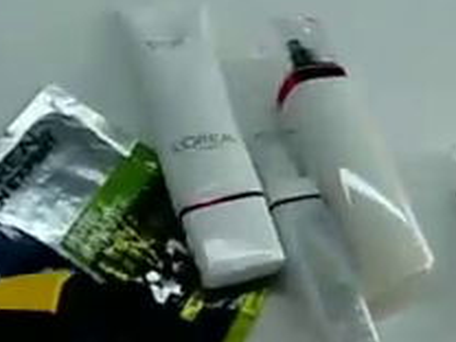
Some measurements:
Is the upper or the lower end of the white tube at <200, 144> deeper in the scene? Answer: Upper.
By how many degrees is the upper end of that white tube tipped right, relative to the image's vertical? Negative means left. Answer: -16
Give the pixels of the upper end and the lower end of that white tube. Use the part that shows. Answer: <164, 0> and <246, 284>
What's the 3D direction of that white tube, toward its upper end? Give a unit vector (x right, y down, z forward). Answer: [-0.27, -0.83, 0.48]
